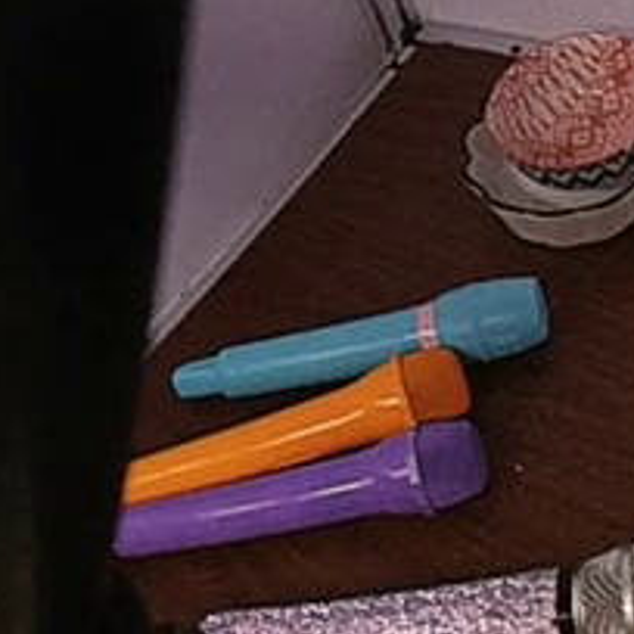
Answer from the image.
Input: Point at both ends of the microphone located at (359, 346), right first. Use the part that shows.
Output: (545, 299) and (172, 386)
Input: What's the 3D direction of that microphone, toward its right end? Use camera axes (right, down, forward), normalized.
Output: (0.91, -0.21, -0.37)
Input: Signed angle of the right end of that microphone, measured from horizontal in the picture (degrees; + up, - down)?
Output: 13
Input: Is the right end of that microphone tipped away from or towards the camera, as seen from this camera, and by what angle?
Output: 20 degrees towards
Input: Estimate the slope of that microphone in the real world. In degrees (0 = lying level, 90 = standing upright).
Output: 5 degrees
